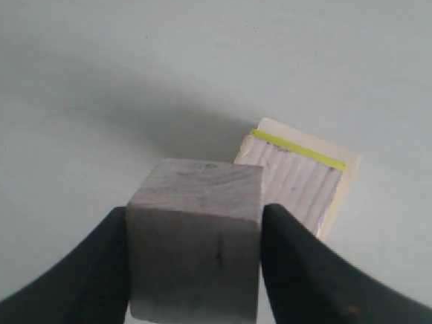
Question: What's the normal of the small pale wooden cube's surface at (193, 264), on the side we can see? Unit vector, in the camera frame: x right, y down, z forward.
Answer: x=-0.15, y=0.30, z=-0.94

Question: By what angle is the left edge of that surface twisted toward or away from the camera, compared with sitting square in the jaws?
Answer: Away by 13°

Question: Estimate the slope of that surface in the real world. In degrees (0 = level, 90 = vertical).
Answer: 21°

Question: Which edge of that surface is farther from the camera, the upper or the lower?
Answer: Lower

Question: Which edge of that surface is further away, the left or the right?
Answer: Left

